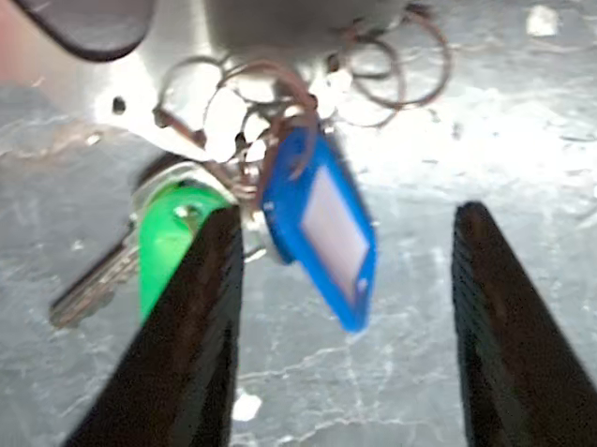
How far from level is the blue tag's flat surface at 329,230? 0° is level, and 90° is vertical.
67 degrees
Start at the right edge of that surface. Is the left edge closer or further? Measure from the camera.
closer
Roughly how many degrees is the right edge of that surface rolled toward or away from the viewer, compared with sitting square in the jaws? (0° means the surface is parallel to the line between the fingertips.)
away from the viewer by 64 degrees
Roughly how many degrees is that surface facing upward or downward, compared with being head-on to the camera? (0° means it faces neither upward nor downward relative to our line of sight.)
upward by 1 degree
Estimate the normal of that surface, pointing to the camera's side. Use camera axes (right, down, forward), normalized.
x=0.87, y=0.00, z=-0.49
